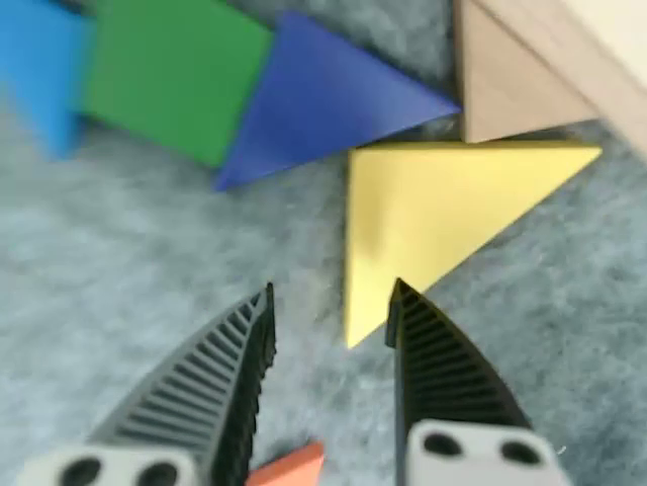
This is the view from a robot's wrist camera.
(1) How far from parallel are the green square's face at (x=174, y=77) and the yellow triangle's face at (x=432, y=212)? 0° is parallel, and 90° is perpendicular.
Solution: 1°
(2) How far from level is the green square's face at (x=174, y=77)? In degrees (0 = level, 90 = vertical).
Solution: 0°
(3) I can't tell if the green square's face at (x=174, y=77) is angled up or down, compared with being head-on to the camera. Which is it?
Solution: down
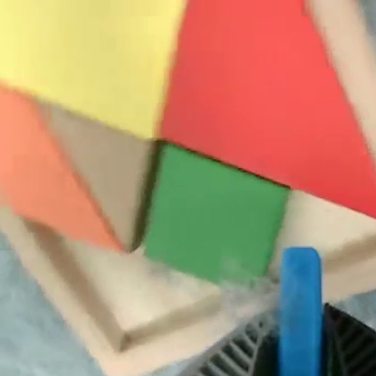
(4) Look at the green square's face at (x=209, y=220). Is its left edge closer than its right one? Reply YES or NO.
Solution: NO
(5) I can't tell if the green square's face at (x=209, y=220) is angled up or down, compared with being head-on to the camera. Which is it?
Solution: down
